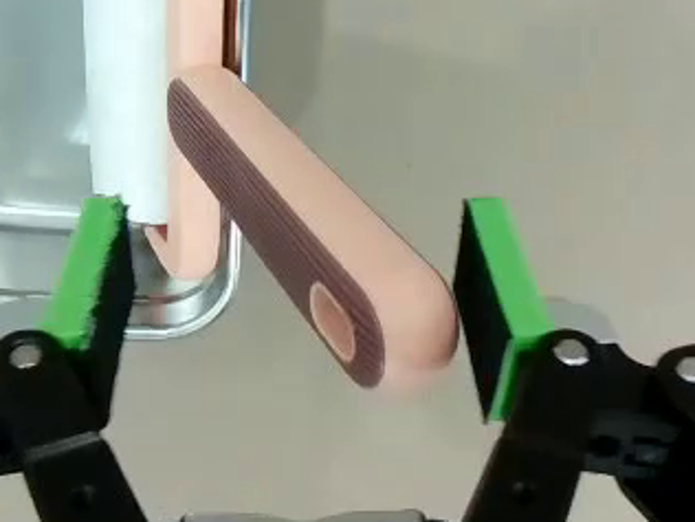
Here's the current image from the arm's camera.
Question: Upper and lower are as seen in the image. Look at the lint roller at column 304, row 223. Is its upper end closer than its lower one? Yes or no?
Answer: no

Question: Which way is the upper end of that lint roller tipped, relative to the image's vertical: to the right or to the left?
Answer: left

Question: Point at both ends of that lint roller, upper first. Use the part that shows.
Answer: column 180, row 69 and column 433, row 374

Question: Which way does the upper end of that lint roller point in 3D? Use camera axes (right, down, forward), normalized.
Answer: (-0.48, -0.57, 0.67)

